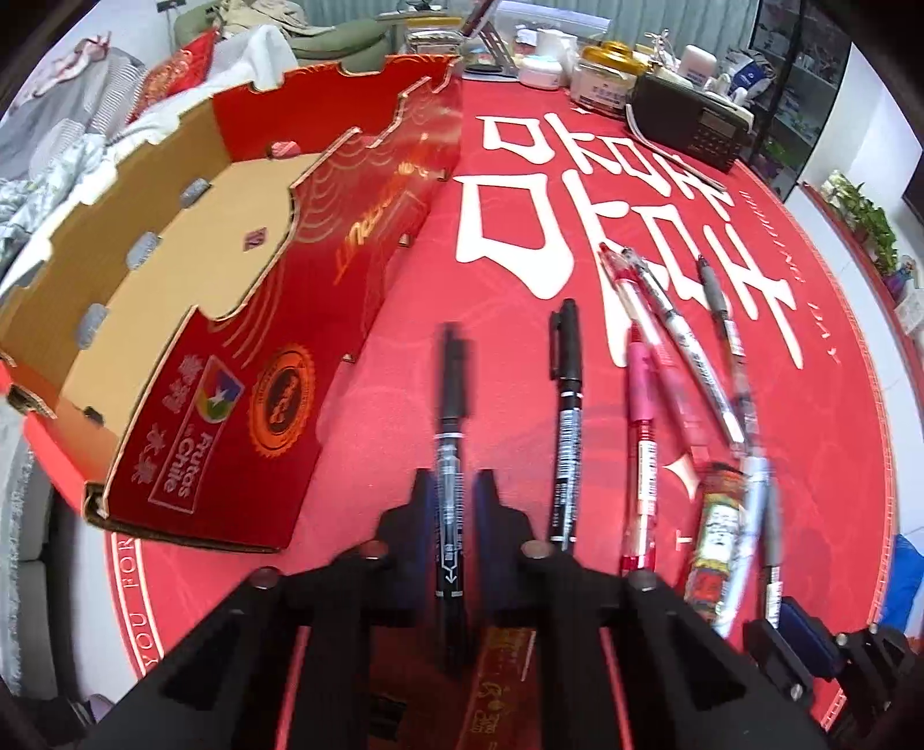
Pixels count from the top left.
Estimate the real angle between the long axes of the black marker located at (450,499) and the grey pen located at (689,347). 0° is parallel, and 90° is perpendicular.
18 degrees.
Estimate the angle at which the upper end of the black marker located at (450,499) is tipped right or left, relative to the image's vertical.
Right by 1 degree.
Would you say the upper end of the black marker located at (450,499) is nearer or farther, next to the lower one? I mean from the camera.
Farther.
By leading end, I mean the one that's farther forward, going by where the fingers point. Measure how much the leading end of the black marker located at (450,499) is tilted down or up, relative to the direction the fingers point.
Up by 49 degrees.
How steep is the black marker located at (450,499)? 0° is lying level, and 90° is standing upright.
0 degrees.
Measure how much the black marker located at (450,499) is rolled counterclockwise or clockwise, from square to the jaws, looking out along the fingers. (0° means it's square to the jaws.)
Clockwise by 1 degree.
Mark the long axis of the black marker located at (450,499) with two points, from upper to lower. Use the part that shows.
(452,324) and (448,672)
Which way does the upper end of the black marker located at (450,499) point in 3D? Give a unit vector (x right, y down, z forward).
(0.00, -0.88, 0.48)
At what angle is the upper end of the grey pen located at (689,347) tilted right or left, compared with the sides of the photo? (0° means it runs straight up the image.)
Left by 30 degrees.
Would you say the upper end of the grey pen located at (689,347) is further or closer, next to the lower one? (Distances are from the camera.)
Further.
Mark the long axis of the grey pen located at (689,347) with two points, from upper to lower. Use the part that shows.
(623,249) and (741,453)
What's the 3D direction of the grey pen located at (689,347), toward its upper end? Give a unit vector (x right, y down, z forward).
(-0.30, -0.85, 0.44)
